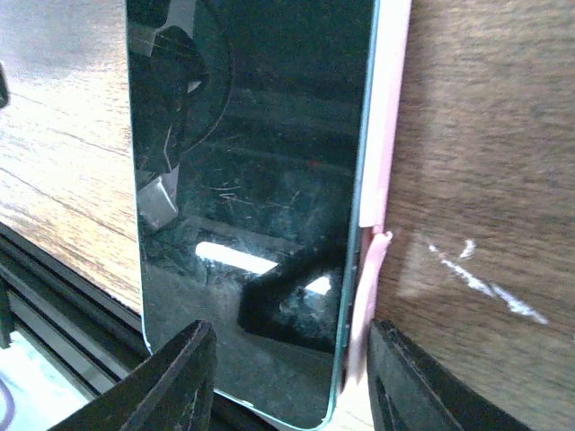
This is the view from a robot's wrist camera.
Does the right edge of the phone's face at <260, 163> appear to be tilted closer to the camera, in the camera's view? Yes
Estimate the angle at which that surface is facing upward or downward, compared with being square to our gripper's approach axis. Up by 10°
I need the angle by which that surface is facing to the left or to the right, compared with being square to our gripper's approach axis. Left by 28°
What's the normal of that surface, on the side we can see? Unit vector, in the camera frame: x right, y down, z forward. (-0.47, 0.23, -0.86)
